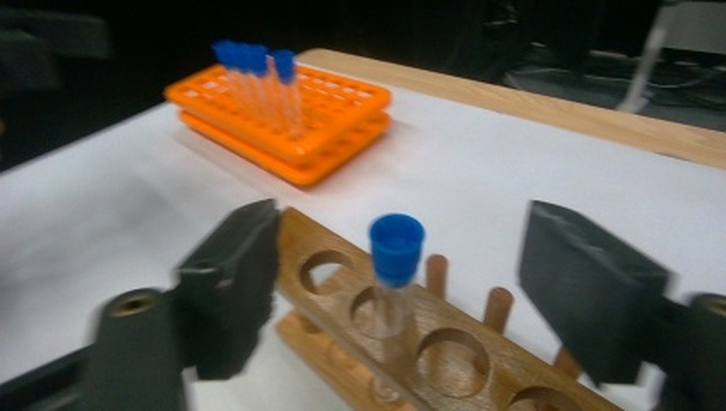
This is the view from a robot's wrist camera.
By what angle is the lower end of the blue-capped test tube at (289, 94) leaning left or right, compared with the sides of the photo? 8° right
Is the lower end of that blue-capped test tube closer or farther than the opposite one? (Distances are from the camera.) farther
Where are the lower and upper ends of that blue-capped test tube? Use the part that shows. (295, 136) and (282, 50)
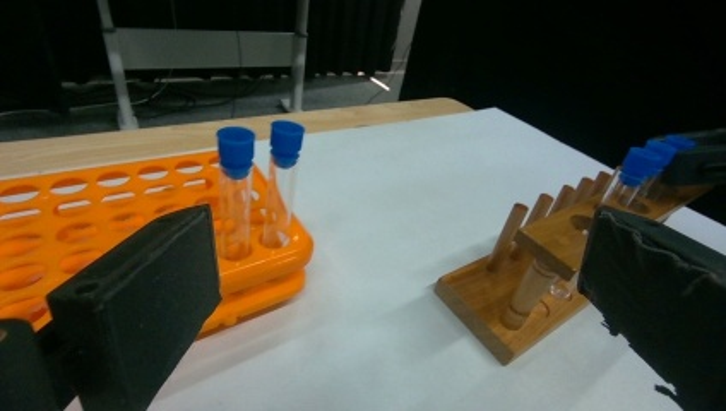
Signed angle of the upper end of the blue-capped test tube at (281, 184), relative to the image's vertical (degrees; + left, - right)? -6
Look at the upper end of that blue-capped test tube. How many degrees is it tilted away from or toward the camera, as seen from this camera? 34° toward
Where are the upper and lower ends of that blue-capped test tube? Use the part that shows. (287, 120) and (275, 247)
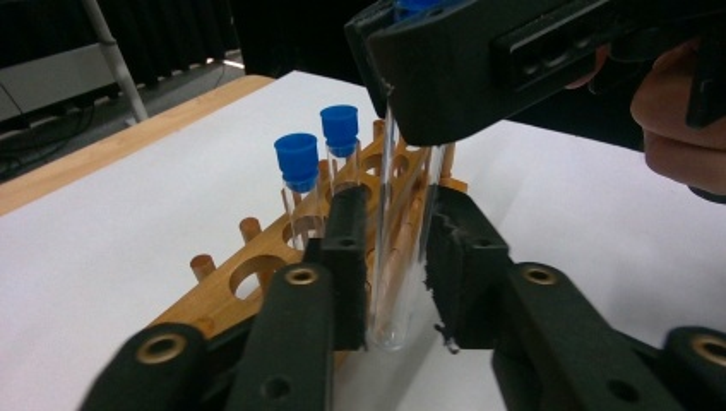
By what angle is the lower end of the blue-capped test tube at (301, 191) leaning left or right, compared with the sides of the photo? 8° right
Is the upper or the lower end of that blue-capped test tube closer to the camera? upper
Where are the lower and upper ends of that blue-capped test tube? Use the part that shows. (310, 248) and (293, 134)
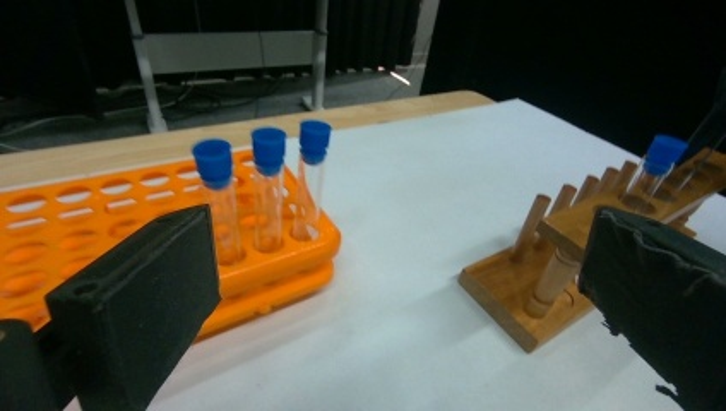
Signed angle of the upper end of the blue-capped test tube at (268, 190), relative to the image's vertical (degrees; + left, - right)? 1
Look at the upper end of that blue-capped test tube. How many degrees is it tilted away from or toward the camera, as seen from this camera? 42° toward
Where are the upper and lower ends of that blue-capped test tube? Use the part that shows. (268, 127) and (269, 252)
